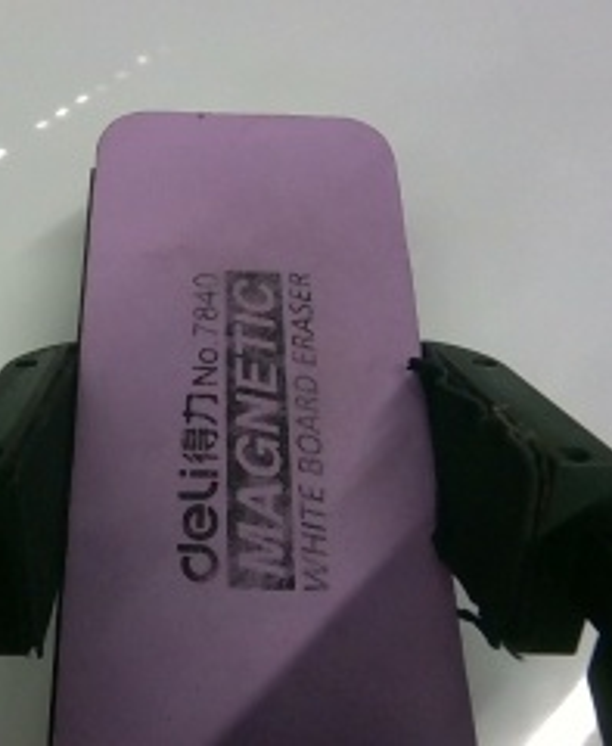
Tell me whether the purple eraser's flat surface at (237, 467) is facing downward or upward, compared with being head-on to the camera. Upward.
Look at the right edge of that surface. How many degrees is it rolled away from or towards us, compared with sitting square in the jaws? 3 deg away from us.
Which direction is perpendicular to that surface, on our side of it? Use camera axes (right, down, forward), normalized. (0.21, -0.38, -0.90)
